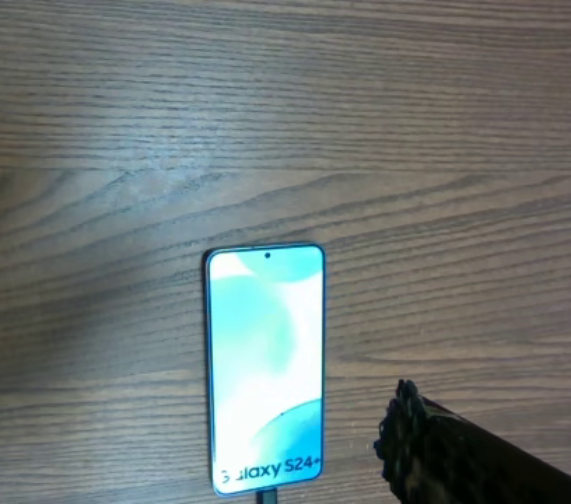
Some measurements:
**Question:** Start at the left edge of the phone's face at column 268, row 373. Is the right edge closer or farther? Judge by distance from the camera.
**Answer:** farther

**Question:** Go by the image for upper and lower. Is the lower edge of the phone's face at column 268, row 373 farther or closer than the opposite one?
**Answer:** farther

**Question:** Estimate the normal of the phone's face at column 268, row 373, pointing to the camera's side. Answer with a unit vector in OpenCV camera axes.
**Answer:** x=0.42, y=0.14, z=-0.90

